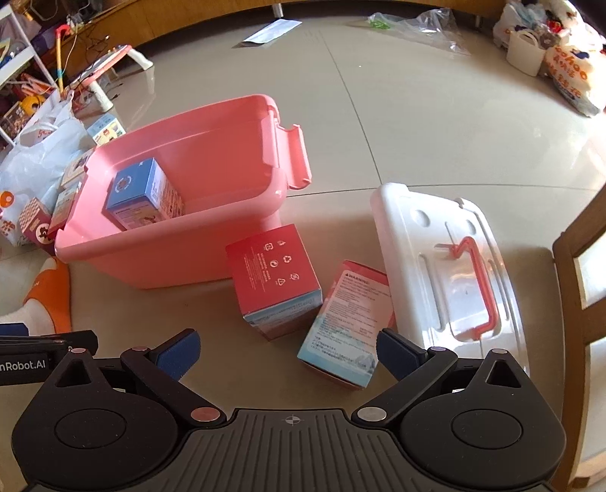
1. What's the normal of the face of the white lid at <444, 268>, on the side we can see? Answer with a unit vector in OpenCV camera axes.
(0.28, -0.52, -0.81)
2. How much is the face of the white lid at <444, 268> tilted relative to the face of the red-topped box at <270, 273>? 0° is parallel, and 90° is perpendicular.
22°
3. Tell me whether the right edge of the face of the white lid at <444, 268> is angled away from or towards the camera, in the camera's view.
Away from the camera
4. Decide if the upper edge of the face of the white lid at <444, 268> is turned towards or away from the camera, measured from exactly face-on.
Away from the camera
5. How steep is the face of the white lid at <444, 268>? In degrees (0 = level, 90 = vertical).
22°
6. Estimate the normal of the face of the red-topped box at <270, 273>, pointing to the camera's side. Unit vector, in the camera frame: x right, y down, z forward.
(-0.10, -0.50, -0.86)
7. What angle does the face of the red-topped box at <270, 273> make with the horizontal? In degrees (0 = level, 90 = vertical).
1°
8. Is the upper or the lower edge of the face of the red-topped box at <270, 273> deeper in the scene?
The upper edge
